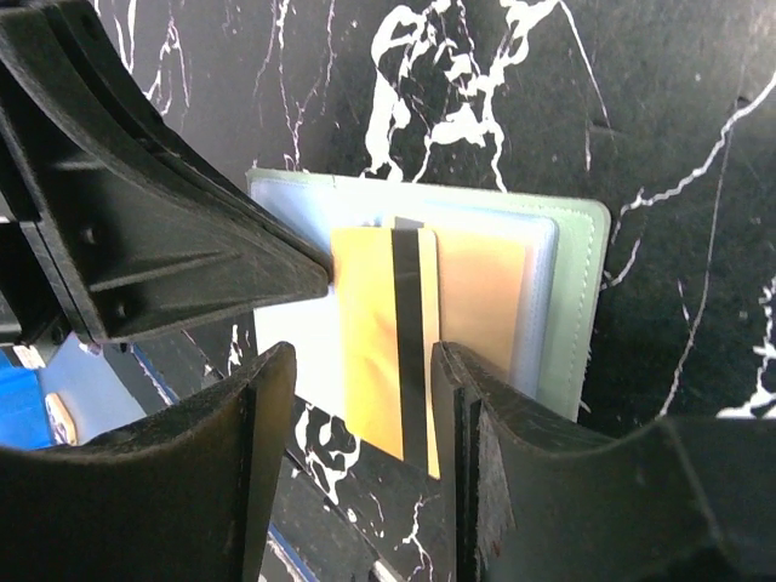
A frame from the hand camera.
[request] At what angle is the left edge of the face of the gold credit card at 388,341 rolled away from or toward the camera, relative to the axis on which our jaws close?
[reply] away from the camera by 45°
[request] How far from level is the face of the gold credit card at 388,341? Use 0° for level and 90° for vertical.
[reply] 3°
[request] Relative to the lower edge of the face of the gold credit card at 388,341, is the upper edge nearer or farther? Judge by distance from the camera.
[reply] nearer
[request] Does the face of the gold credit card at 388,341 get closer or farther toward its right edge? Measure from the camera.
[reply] closer
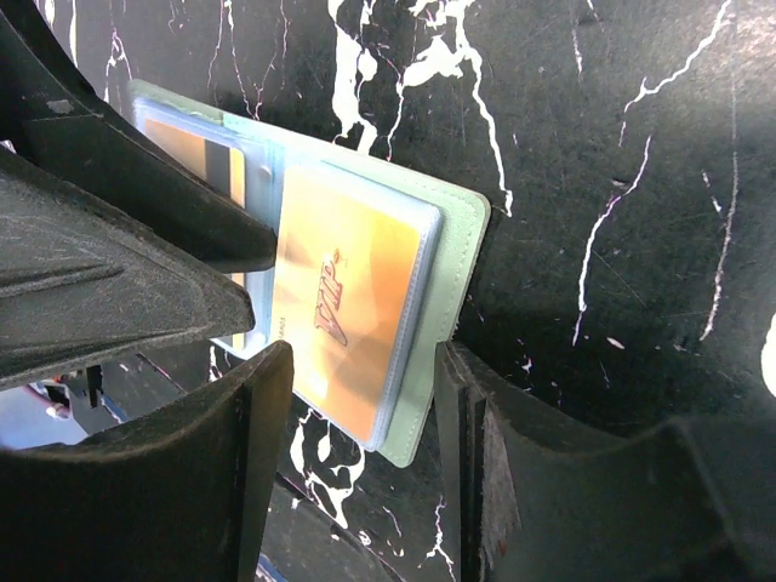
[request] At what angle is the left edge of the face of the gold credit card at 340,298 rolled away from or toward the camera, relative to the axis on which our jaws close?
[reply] away from the camera by 36°
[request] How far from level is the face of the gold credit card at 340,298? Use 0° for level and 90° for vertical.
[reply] 3°
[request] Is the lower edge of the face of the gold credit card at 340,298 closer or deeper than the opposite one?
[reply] deeper
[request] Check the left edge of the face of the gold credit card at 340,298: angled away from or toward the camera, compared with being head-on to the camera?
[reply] away from the camera
